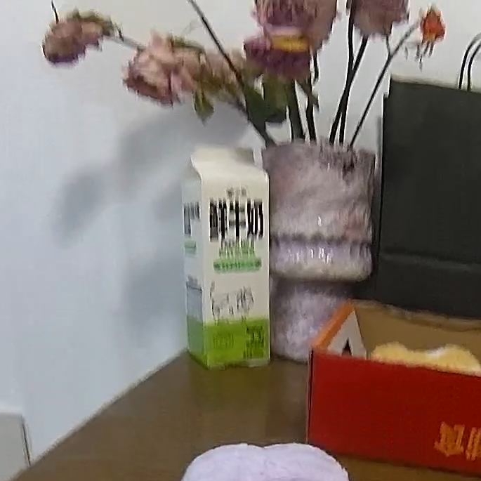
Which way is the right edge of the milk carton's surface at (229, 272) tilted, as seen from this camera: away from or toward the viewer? away from the viewer
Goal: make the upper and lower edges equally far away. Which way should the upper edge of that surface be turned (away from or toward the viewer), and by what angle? turn it away from the viewer by 5°
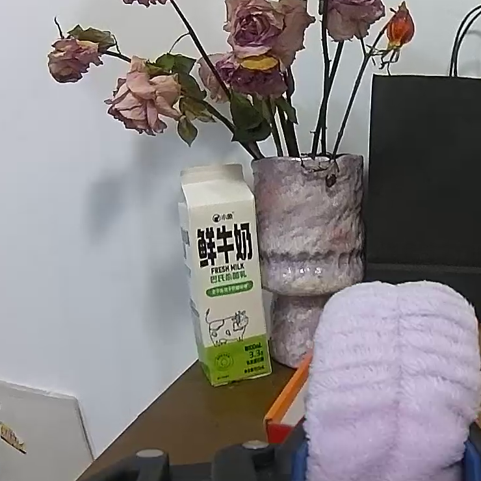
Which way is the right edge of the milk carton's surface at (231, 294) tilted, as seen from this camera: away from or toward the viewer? away from the viewer
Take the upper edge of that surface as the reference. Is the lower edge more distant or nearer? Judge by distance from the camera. more distant
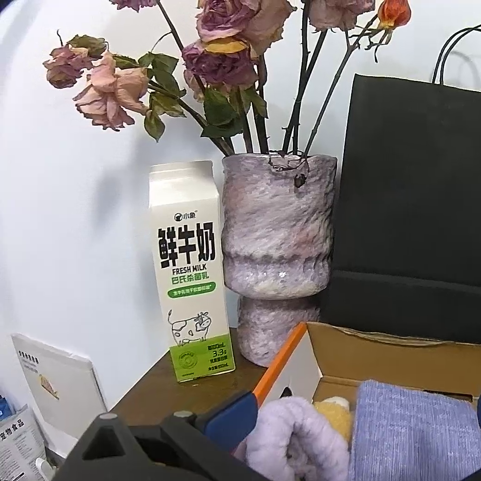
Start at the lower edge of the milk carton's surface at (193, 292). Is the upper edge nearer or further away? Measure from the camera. nearer
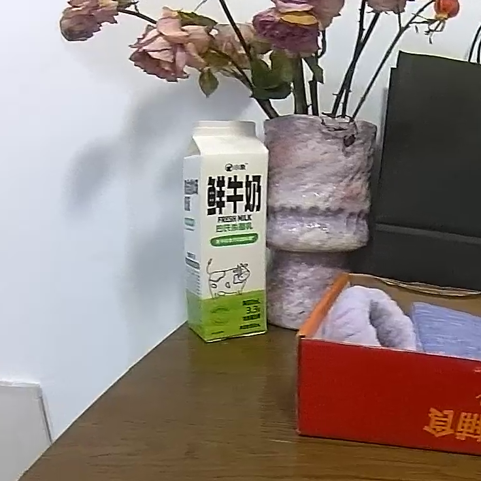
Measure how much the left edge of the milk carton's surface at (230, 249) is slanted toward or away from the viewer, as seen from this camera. toward the viewer by 19°
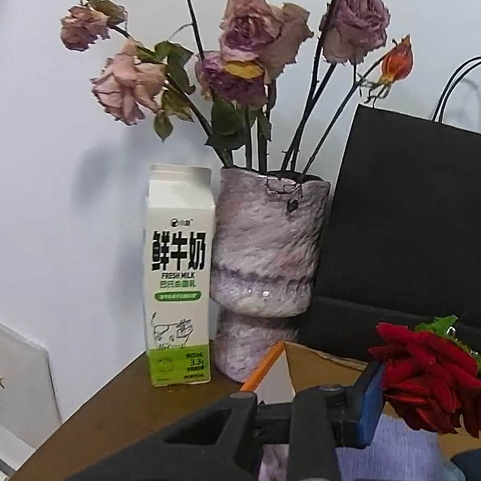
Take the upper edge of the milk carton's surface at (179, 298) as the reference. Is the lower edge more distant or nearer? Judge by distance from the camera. more distant
